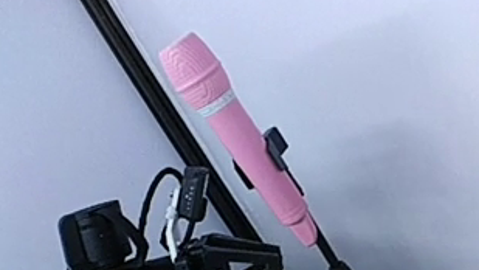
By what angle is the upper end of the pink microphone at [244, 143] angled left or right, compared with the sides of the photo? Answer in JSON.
{"direction": "left", "degrees": 35}
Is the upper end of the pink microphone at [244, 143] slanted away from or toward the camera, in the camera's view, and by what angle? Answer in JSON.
{"direction": "toward", "degrees": 18}
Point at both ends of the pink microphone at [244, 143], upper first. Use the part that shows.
[173, 43] and [315, 243]
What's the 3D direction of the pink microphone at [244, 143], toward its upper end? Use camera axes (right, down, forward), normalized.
[-0.55, -0.78, -0.28]
